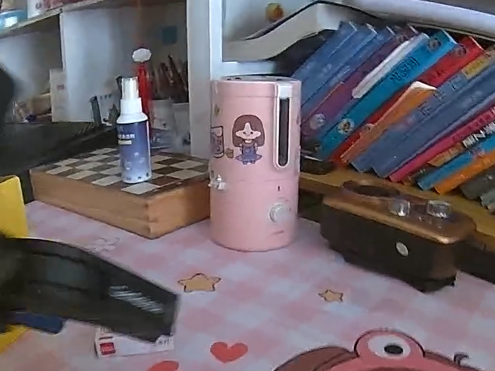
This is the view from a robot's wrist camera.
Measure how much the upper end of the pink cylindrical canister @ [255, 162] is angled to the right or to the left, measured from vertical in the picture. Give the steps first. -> Ends: upper [256, 75]; lower [255, 250]
Result: 0 degrees
